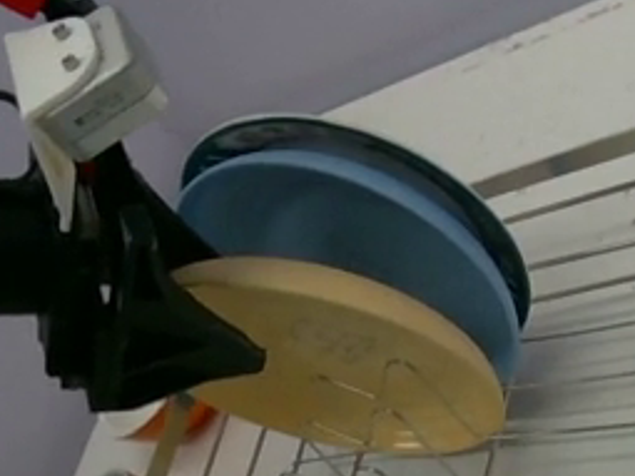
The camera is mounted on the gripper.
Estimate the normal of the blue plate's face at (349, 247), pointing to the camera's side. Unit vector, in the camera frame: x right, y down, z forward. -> x=-0.44, y=0.58, z=-0.69
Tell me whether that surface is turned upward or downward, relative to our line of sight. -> down
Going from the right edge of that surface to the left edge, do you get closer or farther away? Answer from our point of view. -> farther away
